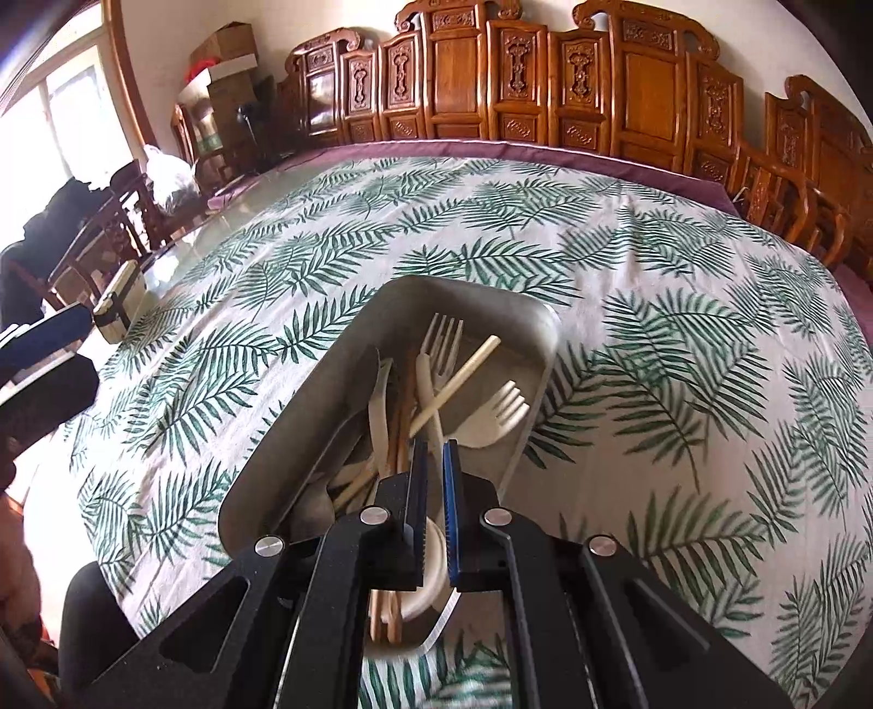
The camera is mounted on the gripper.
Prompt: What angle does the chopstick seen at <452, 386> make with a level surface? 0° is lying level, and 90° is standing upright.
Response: 13°

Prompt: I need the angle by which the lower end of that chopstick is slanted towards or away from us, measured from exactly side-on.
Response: 9° towards

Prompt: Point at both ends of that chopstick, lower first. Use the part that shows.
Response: <406, 435> and <498, 336>

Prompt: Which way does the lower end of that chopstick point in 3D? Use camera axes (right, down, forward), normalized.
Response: x=-0.68, y=0.71, z=-0.19

